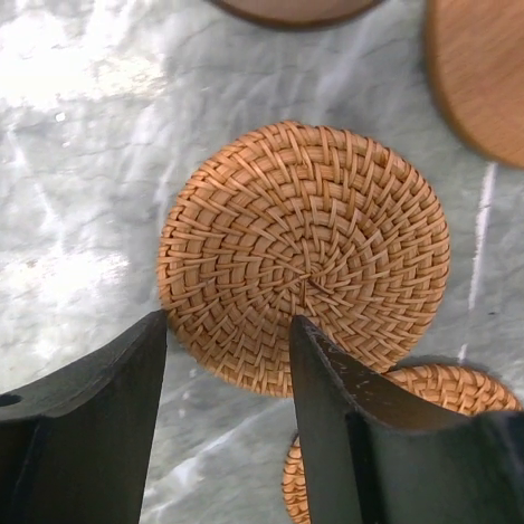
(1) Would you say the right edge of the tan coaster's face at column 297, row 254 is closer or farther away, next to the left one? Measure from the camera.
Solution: Farther away
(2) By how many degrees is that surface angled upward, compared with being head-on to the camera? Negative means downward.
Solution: -17
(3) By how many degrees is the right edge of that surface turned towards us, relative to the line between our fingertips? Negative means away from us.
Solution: -4
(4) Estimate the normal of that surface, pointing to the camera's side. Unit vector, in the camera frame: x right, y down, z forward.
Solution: [0.09, 0.31, -0.95]
